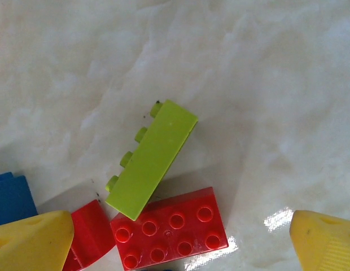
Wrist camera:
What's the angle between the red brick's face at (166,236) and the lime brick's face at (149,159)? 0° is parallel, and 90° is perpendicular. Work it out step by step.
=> Normal (right, down, forward): x=-0.10, y=0.00, z=-1.00
Other normal: x=-0.11, y=0.02, z=-0.99
Result: 1 deg
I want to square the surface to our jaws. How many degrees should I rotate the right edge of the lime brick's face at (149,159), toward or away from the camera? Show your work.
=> Normal (right, down, forward): x=-0.11, y=0.02, z=-0.99
Line between the fingertips: x=1.00, y=0.00, z=-0.02
Result: turn it 5 deg away from the camera
